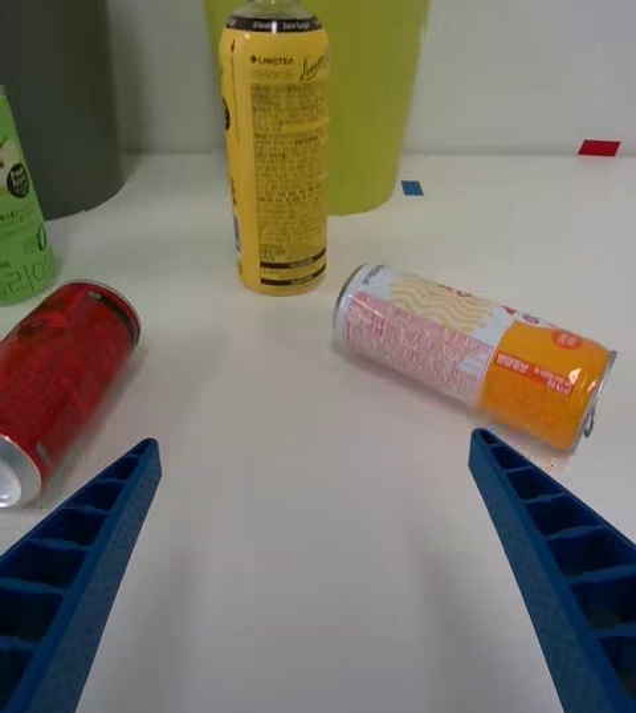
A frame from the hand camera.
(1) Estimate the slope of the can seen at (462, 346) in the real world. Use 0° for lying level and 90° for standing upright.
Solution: 2 deg.
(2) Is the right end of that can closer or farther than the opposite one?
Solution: Closer.
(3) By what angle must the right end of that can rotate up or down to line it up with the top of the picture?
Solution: Turn it 25 deg up.
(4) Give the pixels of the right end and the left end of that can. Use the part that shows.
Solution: (601, 410) and (341, 290)
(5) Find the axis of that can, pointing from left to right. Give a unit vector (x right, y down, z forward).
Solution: [0.78, 0.43, -0.45]
